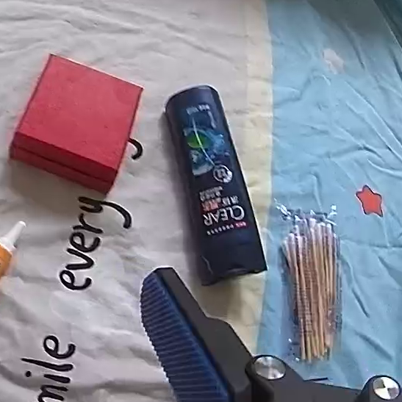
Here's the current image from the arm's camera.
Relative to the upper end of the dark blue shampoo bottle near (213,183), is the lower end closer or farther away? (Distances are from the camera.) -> closer
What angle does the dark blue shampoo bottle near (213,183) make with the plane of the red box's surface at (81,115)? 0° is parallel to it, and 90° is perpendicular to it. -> 1 degree
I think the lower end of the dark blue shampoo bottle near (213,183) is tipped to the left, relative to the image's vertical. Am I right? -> no
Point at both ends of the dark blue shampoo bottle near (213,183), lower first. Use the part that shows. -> (233,279) and (186,89)
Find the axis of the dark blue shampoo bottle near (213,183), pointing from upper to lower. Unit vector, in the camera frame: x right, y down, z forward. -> (0.23, 0.94, -0.26)
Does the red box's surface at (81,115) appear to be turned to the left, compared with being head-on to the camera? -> no
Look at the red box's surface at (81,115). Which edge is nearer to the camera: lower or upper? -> lower
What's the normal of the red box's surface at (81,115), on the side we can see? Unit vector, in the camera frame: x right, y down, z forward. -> (0.41, -0.32, -0.85)
